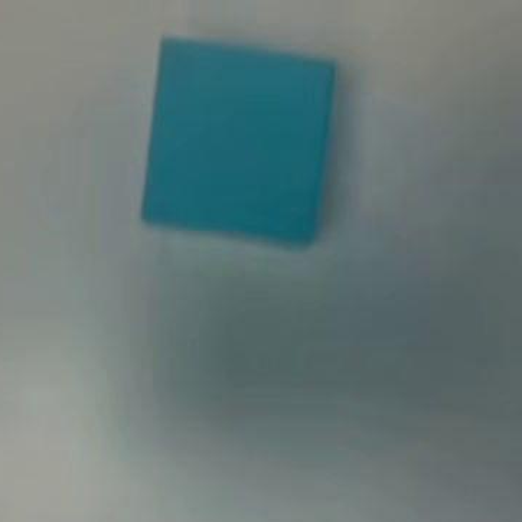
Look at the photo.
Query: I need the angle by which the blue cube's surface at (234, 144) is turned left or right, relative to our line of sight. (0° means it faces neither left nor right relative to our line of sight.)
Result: left by 2°
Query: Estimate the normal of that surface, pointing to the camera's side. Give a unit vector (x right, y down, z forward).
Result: [0.00, -0.05, -1.00]
